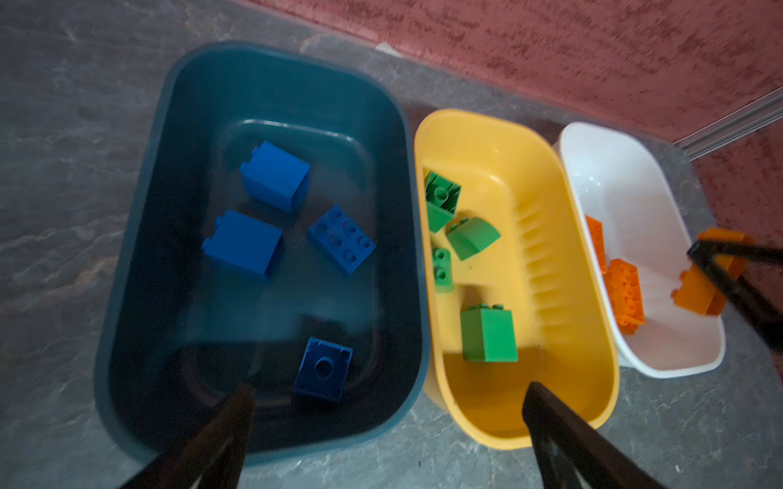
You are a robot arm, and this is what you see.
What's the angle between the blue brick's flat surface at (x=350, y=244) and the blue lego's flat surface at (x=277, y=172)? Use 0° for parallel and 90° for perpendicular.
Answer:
1 degree
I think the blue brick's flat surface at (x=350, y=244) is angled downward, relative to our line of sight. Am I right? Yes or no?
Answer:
No
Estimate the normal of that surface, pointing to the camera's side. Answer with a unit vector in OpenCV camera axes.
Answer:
x=0.32, y=-0.29, z=-0.90
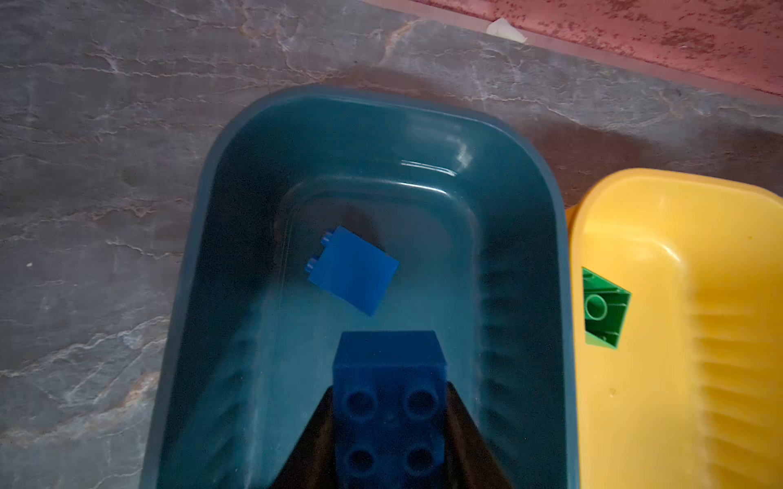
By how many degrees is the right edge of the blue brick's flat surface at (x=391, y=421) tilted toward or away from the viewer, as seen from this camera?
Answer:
Away from the viewer by 4 degrees
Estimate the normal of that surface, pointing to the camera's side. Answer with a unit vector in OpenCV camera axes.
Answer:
x=0.07, y=0.00, z=-1.00
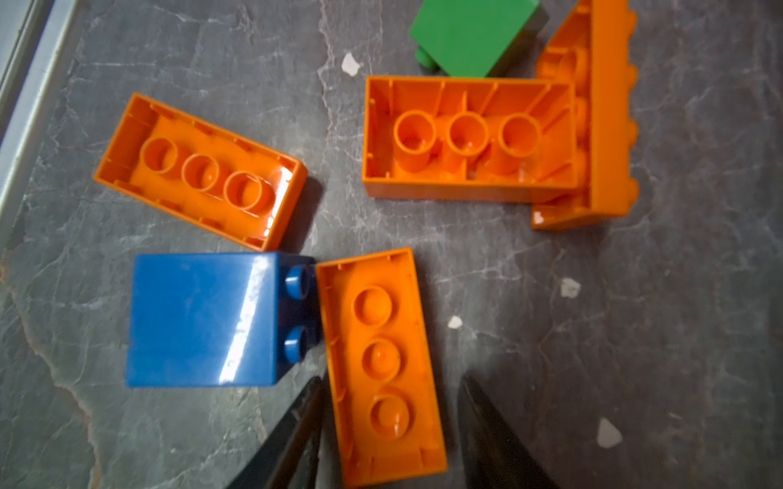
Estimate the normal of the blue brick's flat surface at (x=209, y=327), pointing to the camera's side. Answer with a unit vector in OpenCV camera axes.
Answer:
x=0.01, y=-0.09, z=-1.00
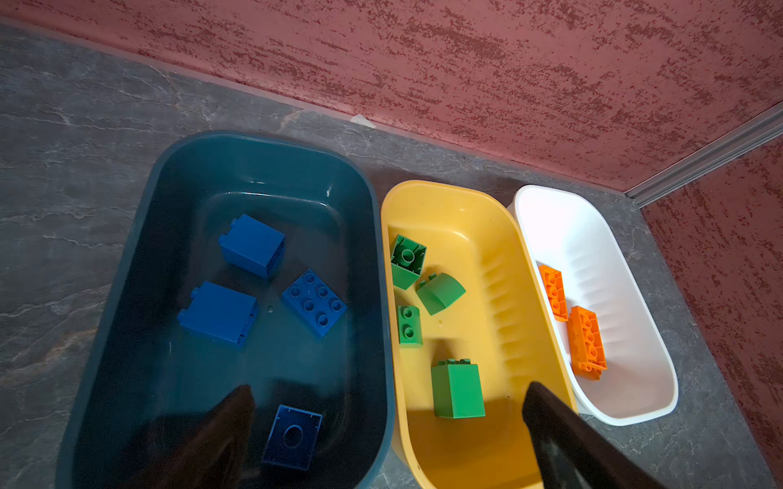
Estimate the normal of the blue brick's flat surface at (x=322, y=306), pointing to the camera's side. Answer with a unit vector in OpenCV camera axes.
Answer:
x=0.36, y=-0.43, z=-0.83
